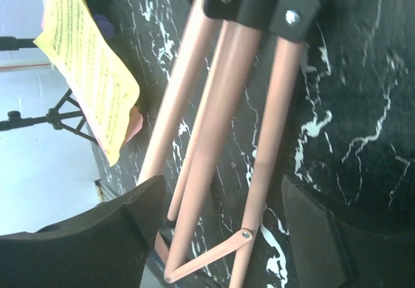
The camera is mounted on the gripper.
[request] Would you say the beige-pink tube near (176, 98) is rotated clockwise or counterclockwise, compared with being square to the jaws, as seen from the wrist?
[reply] CW
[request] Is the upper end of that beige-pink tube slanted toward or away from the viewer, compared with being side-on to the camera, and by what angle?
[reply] 30 deg toward
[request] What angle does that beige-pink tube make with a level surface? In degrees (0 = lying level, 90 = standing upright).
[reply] 11 deg
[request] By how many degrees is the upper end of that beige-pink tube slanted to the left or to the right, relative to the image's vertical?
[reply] 19 deg right
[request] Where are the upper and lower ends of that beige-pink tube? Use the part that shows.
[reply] (209, 3) and (145, 186)
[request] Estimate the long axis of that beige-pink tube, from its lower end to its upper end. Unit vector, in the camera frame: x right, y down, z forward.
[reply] x=0.36, y=-0.76, z=-0.55
